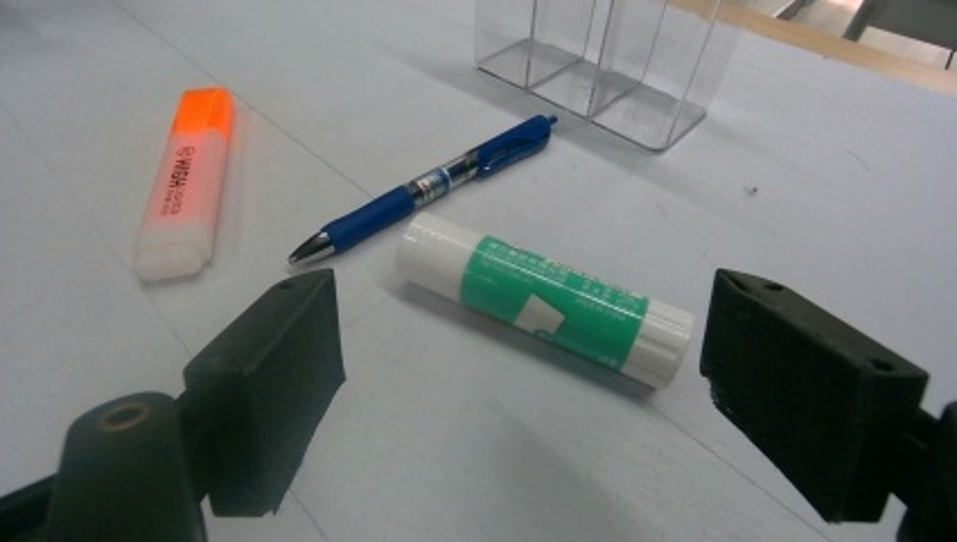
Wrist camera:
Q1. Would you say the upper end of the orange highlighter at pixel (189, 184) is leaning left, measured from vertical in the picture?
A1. no

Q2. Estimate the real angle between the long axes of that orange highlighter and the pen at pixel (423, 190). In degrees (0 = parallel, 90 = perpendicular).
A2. 62°

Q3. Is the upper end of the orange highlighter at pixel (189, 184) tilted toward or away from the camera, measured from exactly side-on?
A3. away from the camera

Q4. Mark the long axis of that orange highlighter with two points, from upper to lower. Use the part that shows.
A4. (211, 84) and (167, 282)

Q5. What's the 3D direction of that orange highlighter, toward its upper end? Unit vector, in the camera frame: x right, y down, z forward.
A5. [-0.23, -0.75, 0.62]

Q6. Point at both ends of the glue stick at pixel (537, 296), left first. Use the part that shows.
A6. (402, 239) and (682, 356)

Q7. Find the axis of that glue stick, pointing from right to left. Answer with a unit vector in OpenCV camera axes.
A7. [-0.89, -0.37, 0.26]

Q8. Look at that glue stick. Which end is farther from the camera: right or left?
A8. the left end

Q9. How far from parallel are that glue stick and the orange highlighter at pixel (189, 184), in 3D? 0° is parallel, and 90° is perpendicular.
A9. 50°

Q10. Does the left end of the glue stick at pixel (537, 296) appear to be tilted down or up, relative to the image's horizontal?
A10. up

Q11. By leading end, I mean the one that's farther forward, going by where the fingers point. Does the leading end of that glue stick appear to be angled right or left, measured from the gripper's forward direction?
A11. left

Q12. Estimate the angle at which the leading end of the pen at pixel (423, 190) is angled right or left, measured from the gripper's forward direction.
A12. right by 52°

